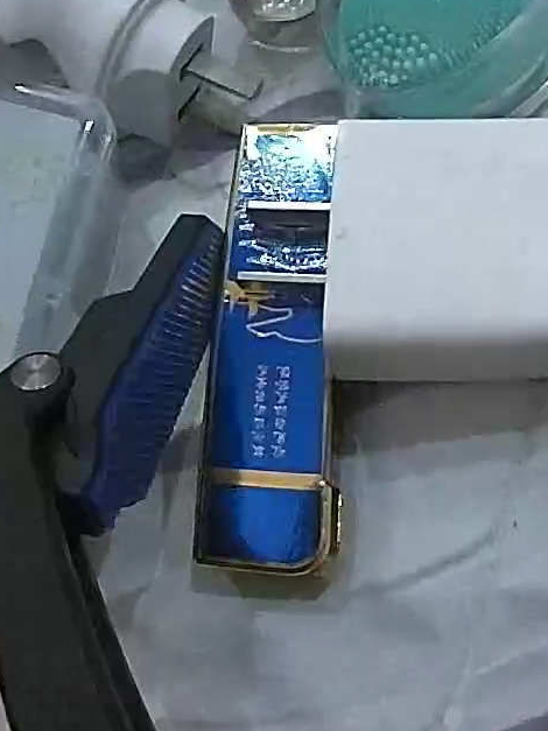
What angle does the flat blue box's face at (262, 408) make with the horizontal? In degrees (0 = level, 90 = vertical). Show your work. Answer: Normal (right, down, forward): x=-0.21, y=-0.19, z=-0.96
Up: x=-0.30, y=-0.24, z=-0.92
Result: 6°
